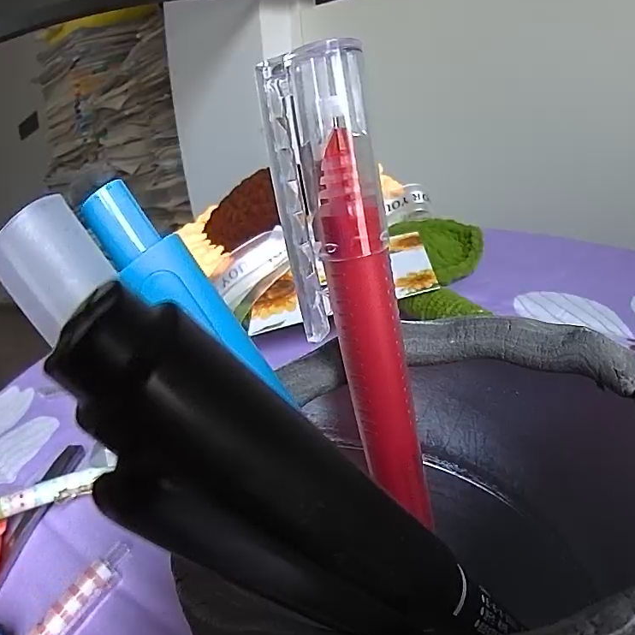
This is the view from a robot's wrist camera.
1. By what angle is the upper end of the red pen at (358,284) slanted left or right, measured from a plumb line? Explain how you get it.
Ends: upper (321,41); lower (408,531)
Axis, lower to upper (right, down, forward): x=-0.22, y=-0.95, z=-0.20
Up: x=-0.19, y=-0.90, z=-0.39
Result: 2 deg left
